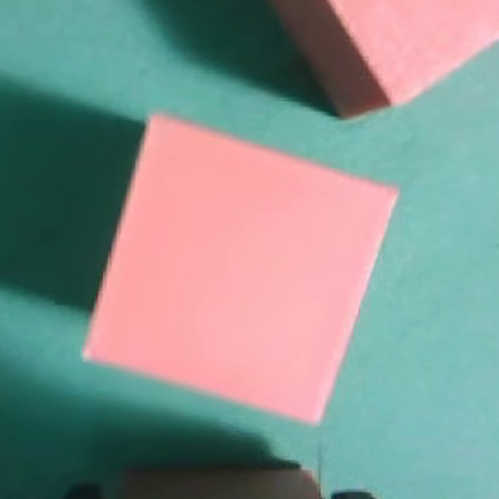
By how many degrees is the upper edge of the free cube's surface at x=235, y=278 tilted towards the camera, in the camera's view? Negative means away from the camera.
7

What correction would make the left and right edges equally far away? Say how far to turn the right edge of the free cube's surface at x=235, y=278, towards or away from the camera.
turn it 5° towards the camera

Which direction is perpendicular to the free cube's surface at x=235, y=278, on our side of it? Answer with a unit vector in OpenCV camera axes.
[0.10, 0.08, -0.99]

